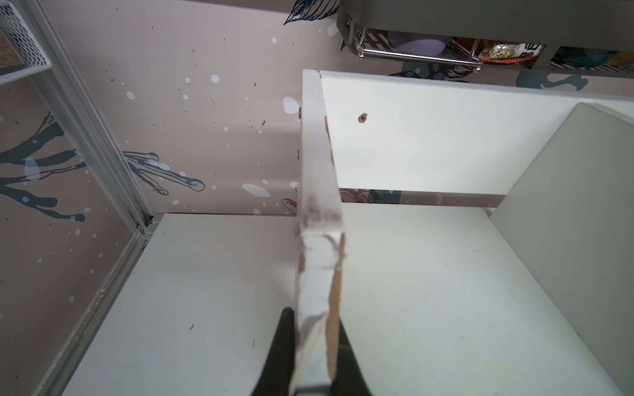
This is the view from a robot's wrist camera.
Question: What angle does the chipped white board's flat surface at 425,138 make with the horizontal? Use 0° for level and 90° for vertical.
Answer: 89 deg

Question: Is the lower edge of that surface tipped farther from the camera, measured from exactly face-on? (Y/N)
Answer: Y

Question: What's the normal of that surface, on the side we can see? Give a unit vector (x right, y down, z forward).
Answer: [0.06, 0.67, -0.74]

